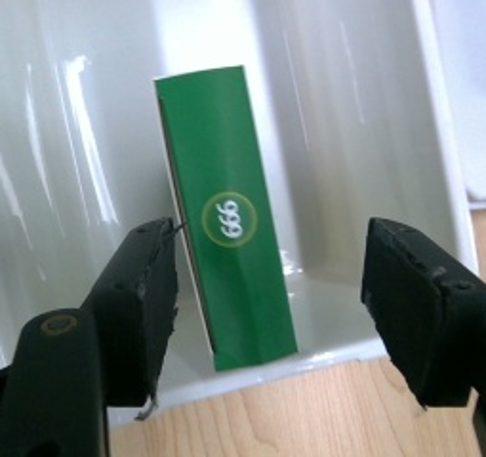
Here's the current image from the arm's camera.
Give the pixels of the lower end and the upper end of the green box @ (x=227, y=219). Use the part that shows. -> (x=256, y=364) and (x=197, y=72)
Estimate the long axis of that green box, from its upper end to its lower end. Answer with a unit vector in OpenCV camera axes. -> [0.20, 0.98, 0.05]
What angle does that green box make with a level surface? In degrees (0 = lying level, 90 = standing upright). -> 0 degrees
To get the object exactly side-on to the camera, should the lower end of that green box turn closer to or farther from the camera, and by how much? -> Turn it closer to the camera by 1 degree
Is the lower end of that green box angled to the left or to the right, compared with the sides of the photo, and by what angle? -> Right by 11 degrees
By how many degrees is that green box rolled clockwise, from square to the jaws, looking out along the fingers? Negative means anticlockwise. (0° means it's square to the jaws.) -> -12
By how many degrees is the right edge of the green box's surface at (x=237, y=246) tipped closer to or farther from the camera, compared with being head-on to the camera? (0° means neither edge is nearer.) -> Farther by 6 degrees
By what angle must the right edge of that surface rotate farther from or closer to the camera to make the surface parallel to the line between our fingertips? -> Turn it closer to the camera by 5 degrees
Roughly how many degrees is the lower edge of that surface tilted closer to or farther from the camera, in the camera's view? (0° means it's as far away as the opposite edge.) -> Farther by 4 degrees
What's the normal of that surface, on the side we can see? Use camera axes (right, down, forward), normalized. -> [0.11, 0.03, -0.99]
